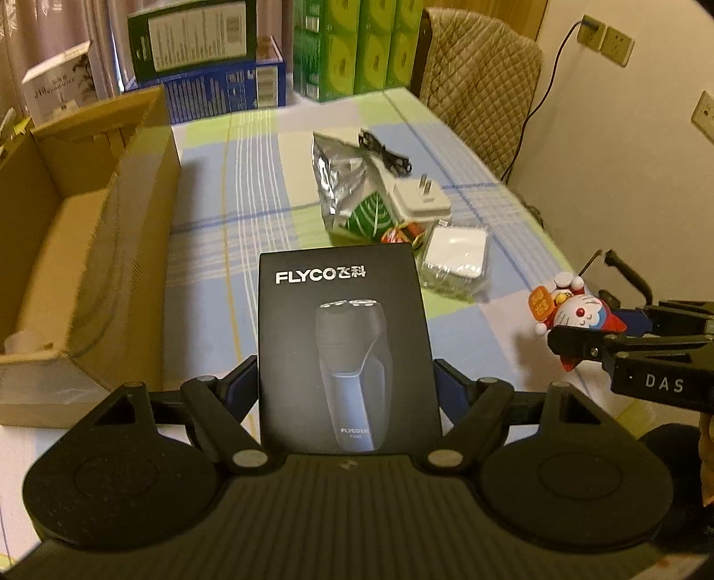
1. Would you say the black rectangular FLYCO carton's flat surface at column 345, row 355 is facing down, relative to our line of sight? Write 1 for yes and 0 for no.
0
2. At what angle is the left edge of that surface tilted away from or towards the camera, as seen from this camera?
Away from the camera by 3°.
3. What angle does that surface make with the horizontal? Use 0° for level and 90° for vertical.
13°.
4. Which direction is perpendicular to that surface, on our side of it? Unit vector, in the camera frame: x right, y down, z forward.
(-0.01, -0.39, -0.92)
